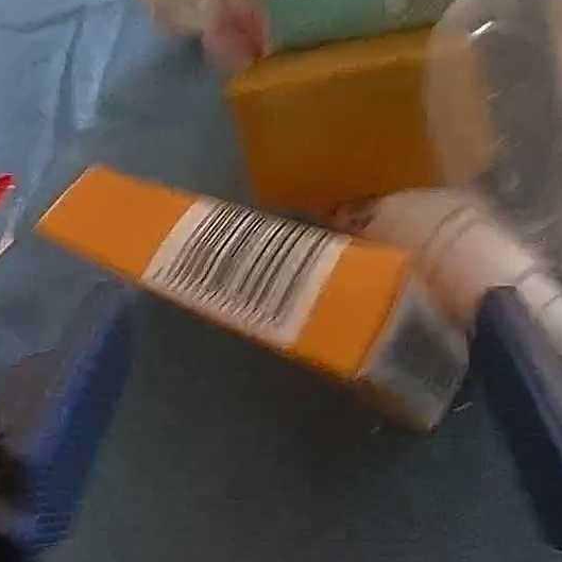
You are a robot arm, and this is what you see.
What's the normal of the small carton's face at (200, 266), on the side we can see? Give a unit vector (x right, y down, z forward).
x=-0.39, y=-0.50, z=-0.77
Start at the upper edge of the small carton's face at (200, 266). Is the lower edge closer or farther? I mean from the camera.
Closer
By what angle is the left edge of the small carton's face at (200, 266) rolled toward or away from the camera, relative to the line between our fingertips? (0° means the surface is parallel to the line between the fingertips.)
Away from the camera by 22°
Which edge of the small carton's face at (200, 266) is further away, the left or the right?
The left edge
